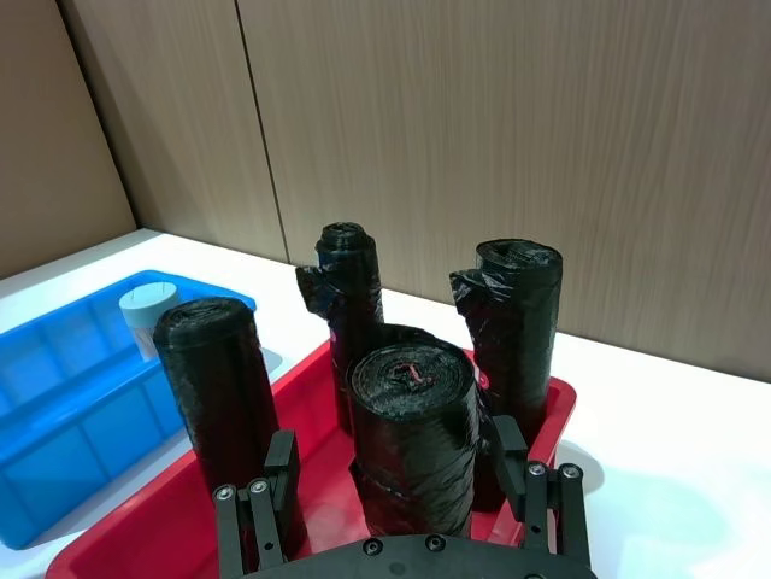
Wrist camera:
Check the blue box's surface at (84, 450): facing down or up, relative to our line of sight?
Down.
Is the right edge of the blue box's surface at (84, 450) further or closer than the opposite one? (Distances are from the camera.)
Further.
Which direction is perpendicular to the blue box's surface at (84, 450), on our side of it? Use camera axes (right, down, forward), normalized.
[0.85, 0.23, -0.48]
